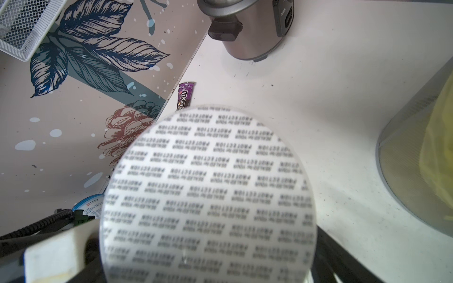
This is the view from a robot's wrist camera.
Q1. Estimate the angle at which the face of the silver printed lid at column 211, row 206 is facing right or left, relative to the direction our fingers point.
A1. left by 5 degrees

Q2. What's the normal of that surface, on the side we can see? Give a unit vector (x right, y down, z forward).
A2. x=-0.06, y=-0.23, z=-0.97

